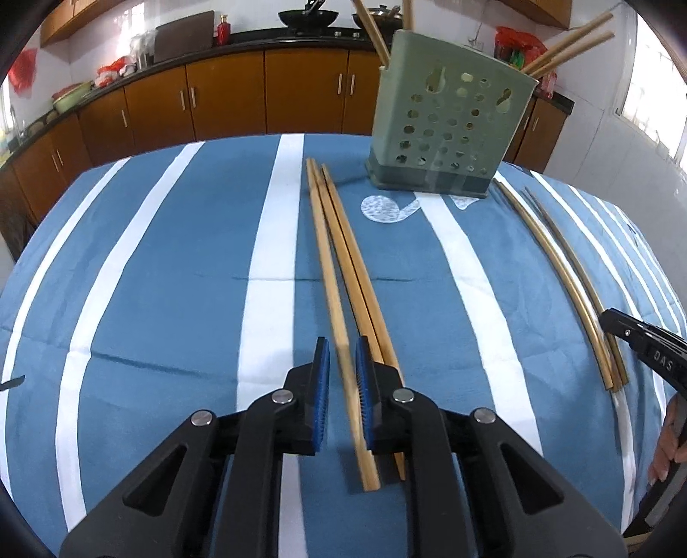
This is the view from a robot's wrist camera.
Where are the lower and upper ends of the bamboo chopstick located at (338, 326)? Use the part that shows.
(370, 491) and (309, 159)
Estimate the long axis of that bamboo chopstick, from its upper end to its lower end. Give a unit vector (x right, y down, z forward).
(0.17, 0.80, -0.58)
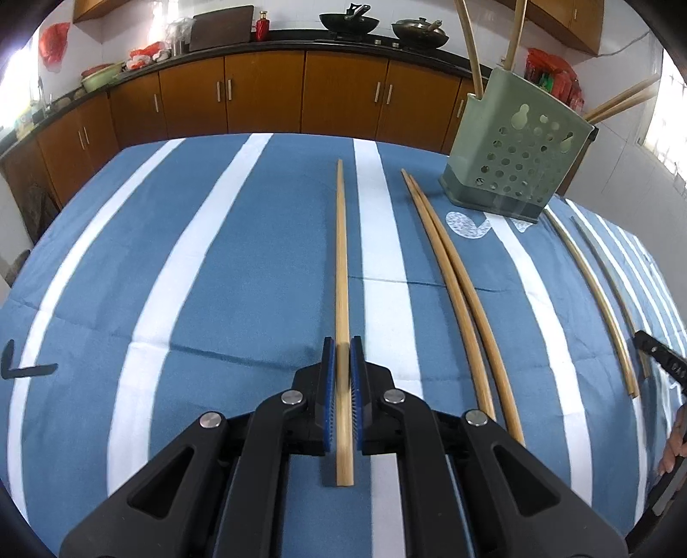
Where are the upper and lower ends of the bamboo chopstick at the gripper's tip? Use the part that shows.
(340, 159) and (345, 486)
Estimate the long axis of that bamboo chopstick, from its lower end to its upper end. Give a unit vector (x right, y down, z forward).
(-0.02, -0.77, 0.64)
